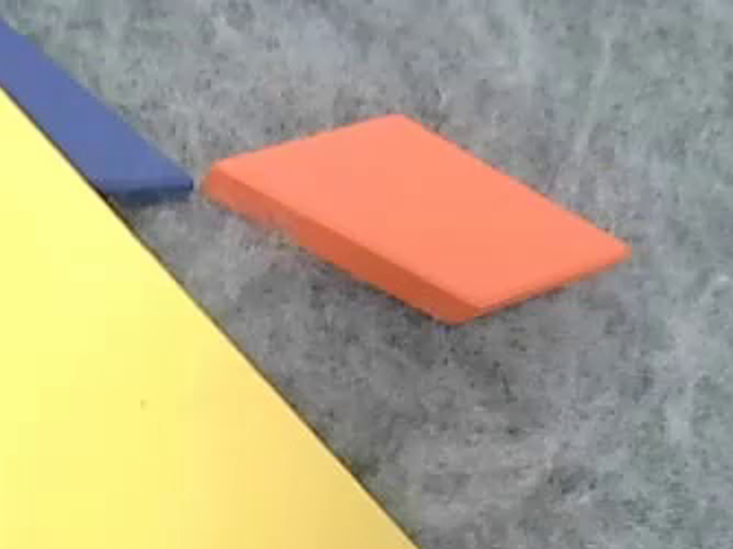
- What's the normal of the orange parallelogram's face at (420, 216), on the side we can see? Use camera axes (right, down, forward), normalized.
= [0.46, -0.30, -0.84]
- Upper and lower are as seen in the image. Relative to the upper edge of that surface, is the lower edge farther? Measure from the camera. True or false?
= False
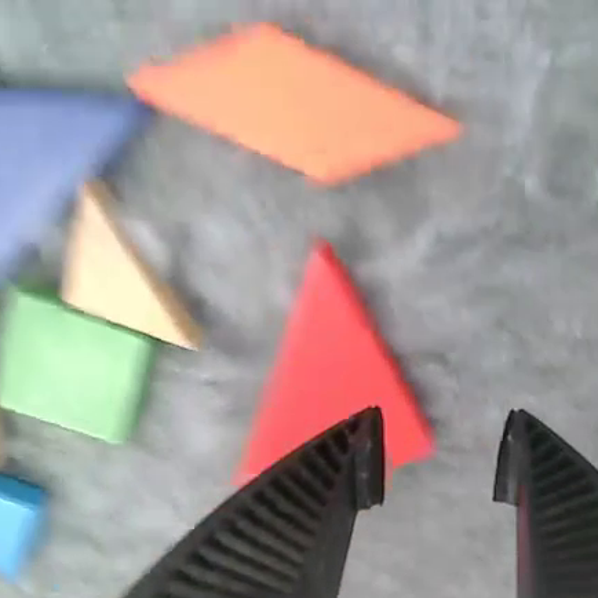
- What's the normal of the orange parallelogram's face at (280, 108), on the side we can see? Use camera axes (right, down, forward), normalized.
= [-0.17, 0.35, -0.92]
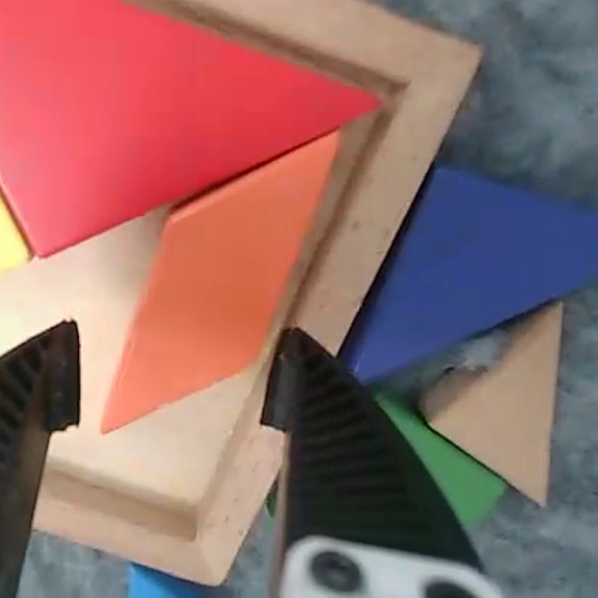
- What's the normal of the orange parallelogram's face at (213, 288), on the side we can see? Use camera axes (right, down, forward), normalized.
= [0.20, 0.37, -0.91]
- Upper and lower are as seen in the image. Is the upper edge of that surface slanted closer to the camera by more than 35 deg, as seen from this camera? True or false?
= False
